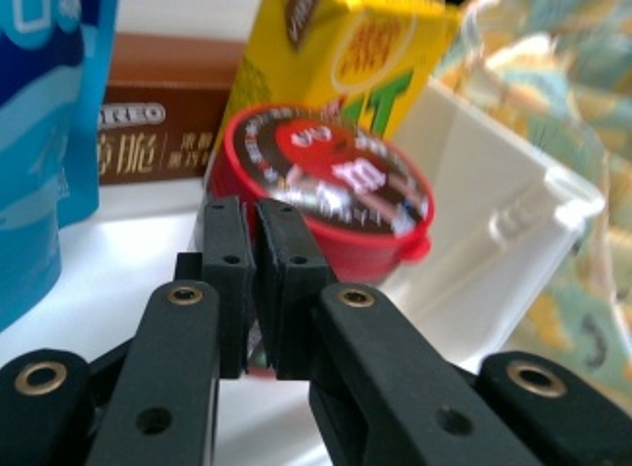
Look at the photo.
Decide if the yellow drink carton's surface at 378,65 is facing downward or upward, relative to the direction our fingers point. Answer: Down.
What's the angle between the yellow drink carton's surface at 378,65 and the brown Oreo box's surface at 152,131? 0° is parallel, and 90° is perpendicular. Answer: 3°.
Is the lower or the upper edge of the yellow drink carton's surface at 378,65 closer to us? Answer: Upper.
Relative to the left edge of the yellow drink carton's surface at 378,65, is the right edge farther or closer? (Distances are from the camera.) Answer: Farther.
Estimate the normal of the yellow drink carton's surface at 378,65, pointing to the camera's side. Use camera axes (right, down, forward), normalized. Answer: x=0.56, y=0.70, z=-0.44
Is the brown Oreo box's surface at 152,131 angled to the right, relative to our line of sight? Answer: Yes.
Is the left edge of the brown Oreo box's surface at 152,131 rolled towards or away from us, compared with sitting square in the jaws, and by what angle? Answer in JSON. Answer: {"direction": "towards", "degrees": 23}
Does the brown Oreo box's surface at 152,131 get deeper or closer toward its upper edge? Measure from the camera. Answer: Closer.
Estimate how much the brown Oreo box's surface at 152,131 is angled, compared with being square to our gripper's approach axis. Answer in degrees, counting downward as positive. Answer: 34
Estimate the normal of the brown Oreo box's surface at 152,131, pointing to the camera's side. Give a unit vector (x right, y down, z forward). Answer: x=0.51, y=0.72, z=-0.47
